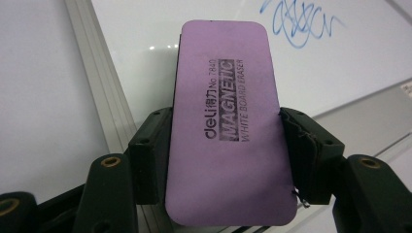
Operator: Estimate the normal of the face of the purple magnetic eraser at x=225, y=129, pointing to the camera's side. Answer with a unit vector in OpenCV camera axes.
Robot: (0.04, -0.39, -0.92)
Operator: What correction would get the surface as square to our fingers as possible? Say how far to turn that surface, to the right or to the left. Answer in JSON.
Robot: {"turn": "left", "degrees": 3}
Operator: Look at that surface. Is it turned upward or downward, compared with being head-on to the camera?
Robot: up
